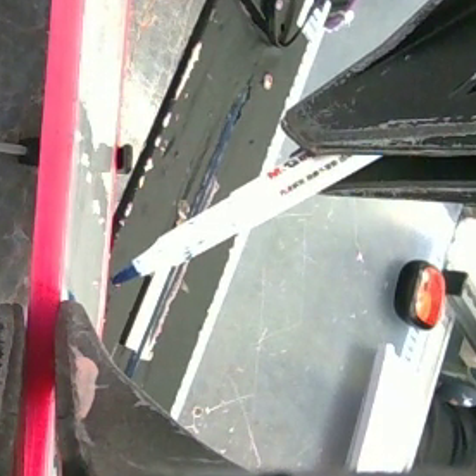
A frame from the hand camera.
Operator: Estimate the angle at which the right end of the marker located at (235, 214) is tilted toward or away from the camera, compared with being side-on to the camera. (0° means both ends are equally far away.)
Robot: 6° away from the camera
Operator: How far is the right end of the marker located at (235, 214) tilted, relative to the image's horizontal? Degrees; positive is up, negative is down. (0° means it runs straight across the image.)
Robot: 28
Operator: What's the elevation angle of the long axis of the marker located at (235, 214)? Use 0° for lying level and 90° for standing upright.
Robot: 39°
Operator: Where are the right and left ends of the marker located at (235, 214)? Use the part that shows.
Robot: (369, 142) and (111, 281)
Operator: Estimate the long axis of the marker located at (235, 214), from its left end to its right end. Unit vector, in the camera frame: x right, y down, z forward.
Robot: [0.87, -0.48, 0.09]
